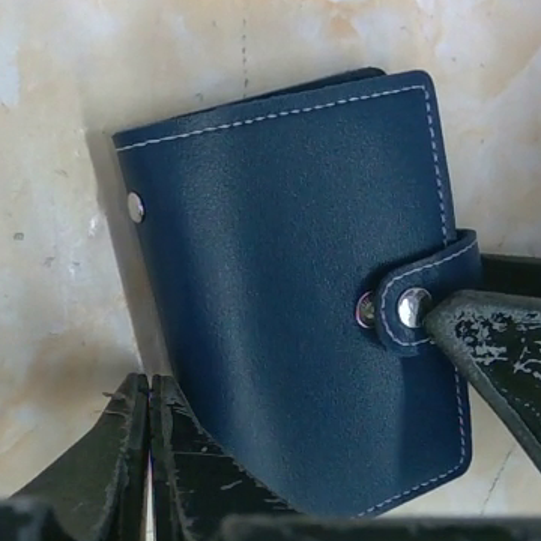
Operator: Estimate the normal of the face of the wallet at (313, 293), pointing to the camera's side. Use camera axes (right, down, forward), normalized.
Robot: x=0.50, y=0.08, z=-0.86
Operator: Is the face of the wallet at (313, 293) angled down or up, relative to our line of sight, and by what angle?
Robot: 8 degrees down
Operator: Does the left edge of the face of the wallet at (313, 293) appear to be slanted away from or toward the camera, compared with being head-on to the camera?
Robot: toward
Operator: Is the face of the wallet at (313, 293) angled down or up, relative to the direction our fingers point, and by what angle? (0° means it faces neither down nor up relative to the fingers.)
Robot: 42 degrees up
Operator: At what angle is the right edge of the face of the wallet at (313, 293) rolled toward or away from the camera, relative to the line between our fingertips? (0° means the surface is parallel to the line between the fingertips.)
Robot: 20 degrees away
